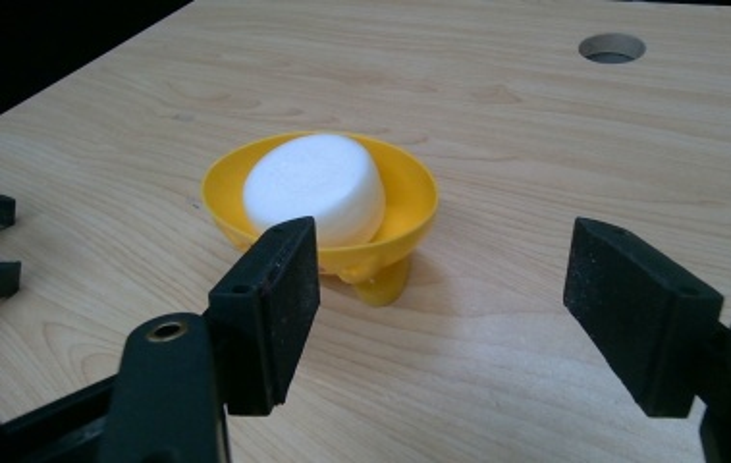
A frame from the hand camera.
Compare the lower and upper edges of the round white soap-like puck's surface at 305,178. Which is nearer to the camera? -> lower
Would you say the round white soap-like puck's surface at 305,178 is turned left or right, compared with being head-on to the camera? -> left
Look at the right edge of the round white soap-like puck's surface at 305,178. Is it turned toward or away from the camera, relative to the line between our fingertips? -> toward
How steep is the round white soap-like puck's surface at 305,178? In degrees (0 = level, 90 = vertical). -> 1 deg
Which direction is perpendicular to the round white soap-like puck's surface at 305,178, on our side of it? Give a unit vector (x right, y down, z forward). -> (-0.24, -0.62, -0.75)
